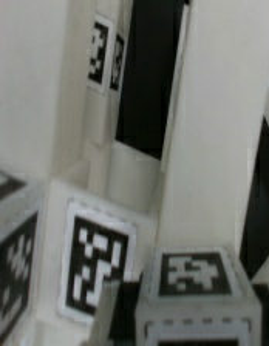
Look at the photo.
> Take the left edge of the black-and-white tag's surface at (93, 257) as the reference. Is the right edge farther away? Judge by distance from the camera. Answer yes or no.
no
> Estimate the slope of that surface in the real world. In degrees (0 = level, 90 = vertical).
4°
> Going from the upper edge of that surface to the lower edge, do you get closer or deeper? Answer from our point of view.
deeper
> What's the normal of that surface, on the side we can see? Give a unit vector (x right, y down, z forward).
x=-0.09, y=0.10, z=-0.99
